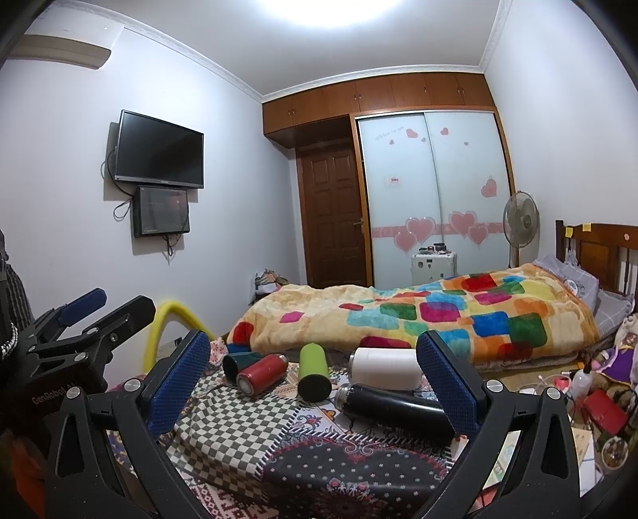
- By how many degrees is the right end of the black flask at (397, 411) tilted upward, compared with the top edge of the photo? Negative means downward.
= -17
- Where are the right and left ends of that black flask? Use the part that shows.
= (457, 427) and (337, 390)
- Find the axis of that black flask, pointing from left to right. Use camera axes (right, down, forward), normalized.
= [0.82, 0.11, -0.56]
